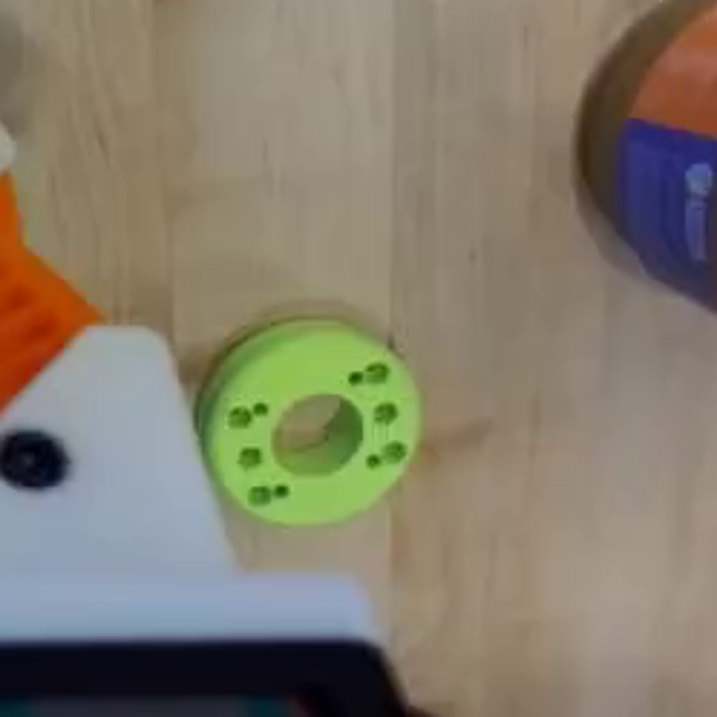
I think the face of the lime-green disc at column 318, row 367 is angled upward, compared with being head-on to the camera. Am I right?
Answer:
nope
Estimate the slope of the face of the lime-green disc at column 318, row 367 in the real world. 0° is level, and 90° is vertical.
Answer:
1°
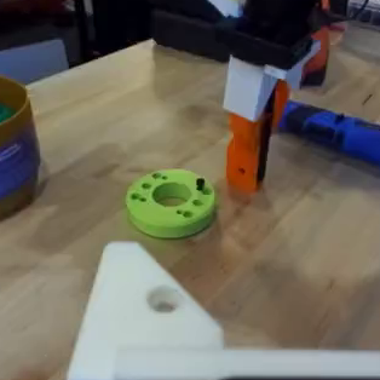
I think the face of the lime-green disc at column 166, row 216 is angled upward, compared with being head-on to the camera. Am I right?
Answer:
yep
